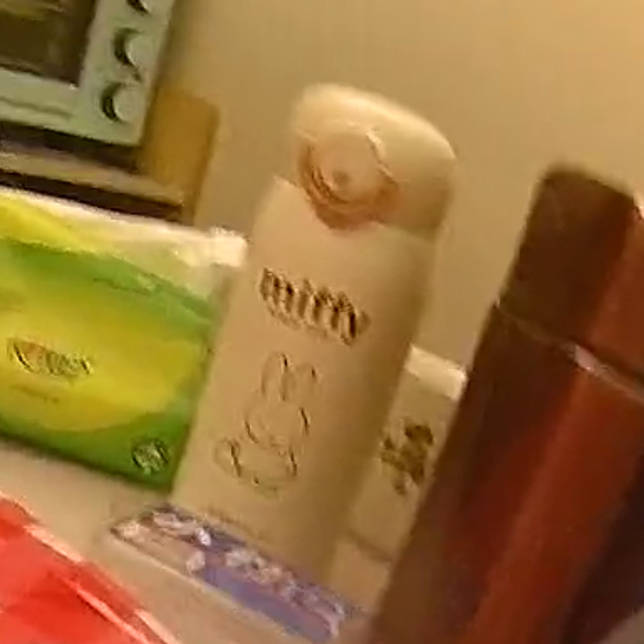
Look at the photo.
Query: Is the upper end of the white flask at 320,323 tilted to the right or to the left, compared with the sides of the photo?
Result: to the right
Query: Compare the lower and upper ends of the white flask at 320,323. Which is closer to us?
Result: the upper end
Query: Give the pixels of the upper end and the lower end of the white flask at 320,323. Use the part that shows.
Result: 389,101 and 240,546
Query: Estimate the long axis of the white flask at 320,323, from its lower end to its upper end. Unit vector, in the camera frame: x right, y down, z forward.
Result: [0.35, -0.92, -0.16]
